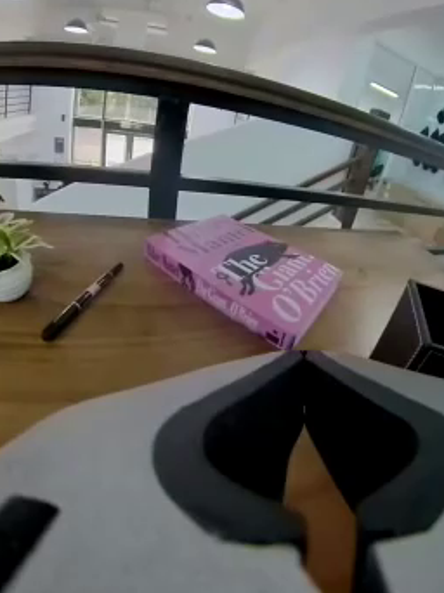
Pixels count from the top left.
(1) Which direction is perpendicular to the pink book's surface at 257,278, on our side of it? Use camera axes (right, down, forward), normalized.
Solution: [0.09, -0.75, -0.66]
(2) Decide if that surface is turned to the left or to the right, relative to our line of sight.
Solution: right
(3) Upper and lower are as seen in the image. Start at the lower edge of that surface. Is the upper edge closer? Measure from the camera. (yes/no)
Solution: no
